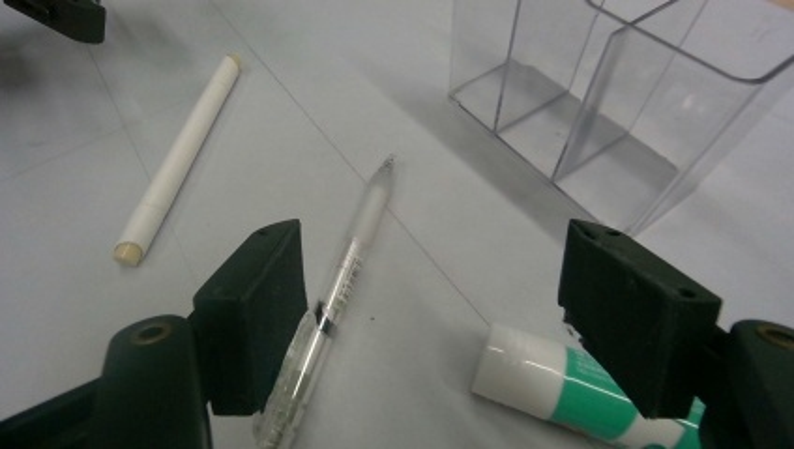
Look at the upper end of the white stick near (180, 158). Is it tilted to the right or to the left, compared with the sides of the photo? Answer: To the right
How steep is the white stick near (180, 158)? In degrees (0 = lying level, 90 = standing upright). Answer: 1 deg
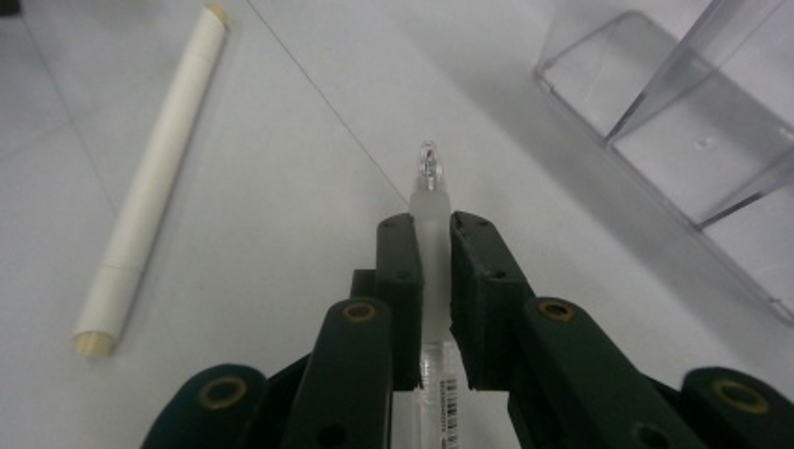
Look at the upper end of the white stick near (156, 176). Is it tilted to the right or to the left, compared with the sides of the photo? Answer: To the right
